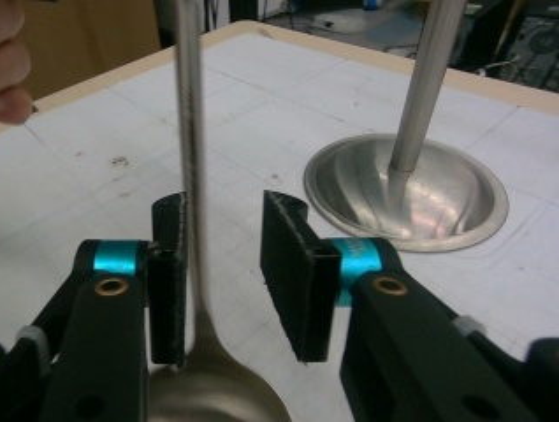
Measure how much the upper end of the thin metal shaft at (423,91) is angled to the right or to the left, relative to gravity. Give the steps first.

Ends: upper (450,0); lower (400,170)
Axis, lower to upper (right, down, forward): x=0.02, y=-0.73, z=-0.68
Up: x=0.03, y=-0.73, z=-0.68
Result: 0 degrees

